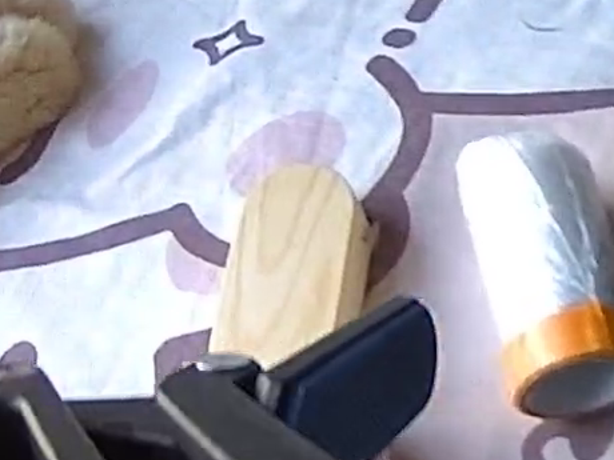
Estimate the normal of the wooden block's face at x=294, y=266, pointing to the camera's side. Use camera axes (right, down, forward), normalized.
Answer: (-0.30, -0.55, -0.78)
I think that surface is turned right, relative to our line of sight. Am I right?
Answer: no
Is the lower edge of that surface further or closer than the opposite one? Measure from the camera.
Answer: closer
